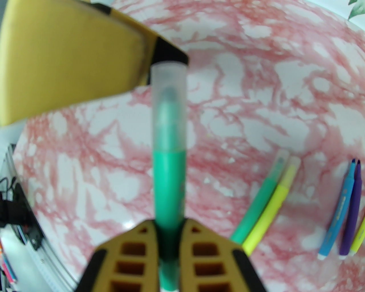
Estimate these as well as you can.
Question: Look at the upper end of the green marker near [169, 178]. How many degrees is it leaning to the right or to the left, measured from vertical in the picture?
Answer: 0°

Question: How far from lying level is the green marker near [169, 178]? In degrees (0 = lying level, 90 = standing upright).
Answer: 24°

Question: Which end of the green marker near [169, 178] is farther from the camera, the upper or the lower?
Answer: the lower end

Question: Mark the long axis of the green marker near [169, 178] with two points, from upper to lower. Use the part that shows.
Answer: [170, 62] and [169, 290]

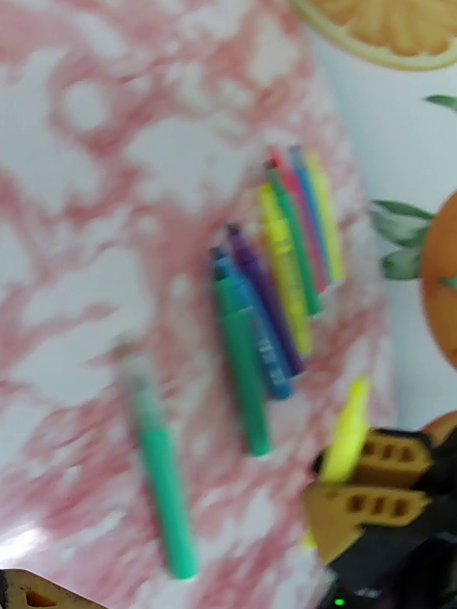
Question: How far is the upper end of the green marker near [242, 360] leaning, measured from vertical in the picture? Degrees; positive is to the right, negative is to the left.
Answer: -12

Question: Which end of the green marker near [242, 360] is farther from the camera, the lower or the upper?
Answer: the lower end

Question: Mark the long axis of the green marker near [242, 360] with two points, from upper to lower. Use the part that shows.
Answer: [218, 266] and [260, 455]

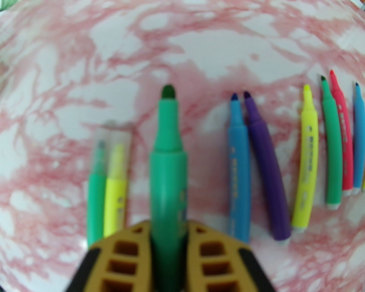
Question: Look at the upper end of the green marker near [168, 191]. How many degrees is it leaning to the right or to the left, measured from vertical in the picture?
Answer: 0°

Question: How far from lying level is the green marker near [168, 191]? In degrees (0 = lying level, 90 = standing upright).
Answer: 1°

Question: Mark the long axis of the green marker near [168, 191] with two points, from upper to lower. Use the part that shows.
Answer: [169, 84] and [168, 291]

